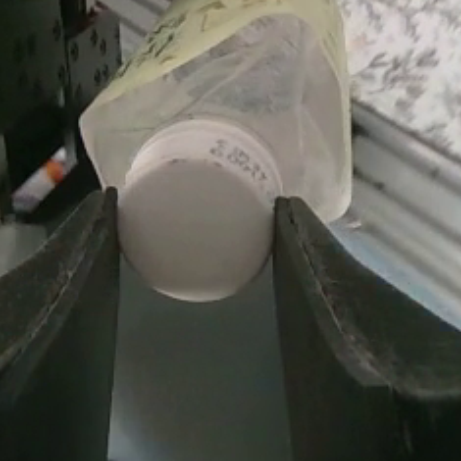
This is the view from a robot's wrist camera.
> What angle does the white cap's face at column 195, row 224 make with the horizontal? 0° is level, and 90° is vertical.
52°
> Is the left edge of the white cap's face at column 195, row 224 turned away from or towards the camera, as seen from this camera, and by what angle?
away by 3°
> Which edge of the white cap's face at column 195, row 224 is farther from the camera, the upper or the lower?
lower
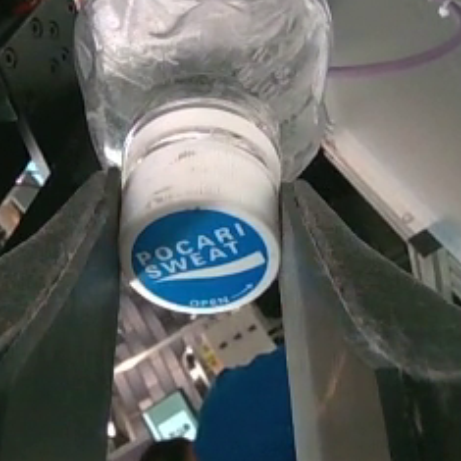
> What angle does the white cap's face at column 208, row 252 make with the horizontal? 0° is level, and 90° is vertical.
68°
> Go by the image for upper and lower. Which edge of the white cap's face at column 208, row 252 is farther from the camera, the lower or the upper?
lower
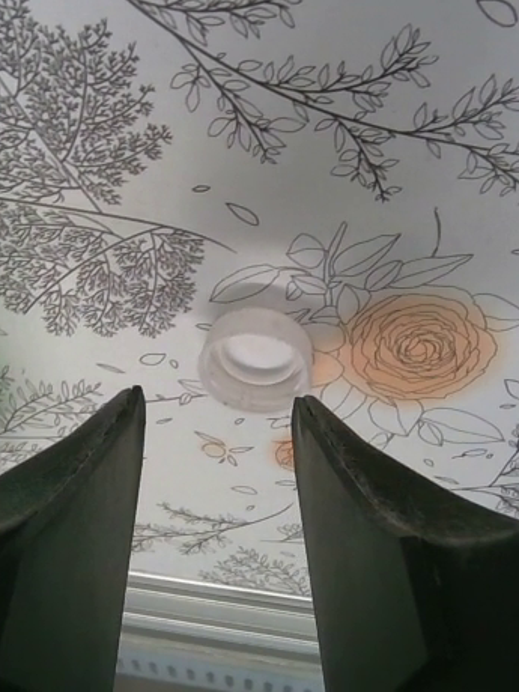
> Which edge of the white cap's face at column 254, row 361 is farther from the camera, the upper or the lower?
lower
